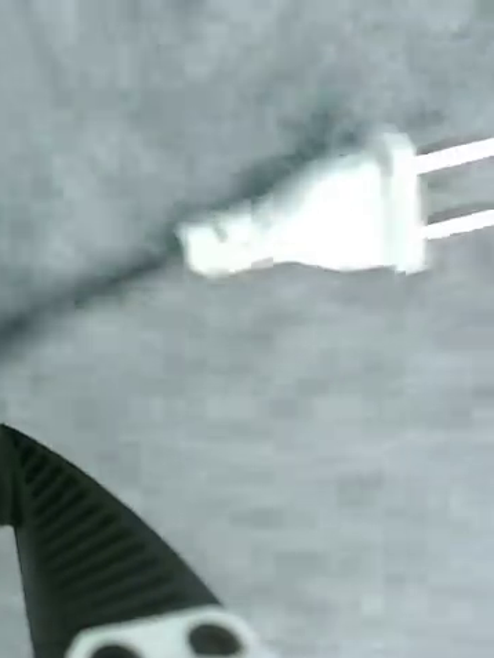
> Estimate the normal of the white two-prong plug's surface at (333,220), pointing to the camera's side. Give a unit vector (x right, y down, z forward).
(0.18, 0.39, -0.90)
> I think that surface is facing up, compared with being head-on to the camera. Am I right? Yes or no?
No.
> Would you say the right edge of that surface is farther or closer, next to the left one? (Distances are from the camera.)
Farther.
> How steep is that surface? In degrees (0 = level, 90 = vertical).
0°.
